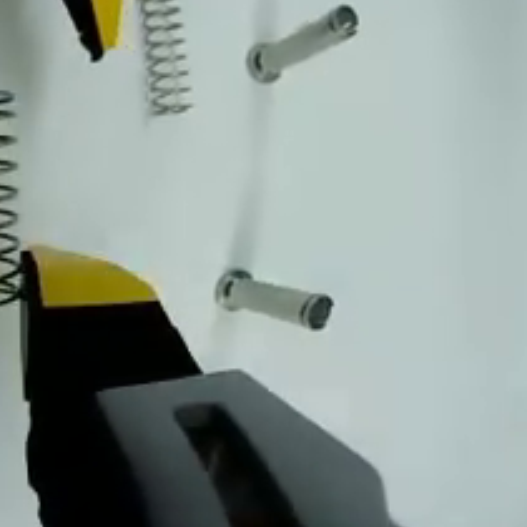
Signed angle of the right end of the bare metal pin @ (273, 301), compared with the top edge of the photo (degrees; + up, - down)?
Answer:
-15
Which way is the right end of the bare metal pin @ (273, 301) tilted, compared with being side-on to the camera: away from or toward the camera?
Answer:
Toward the camera.
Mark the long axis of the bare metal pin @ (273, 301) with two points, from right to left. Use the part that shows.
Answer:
(330, 315) and (216, 285)
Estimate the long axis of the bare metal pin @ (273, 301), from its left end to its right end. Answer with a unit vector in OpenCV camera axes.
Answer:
[0.54, 0.11, -0.84]
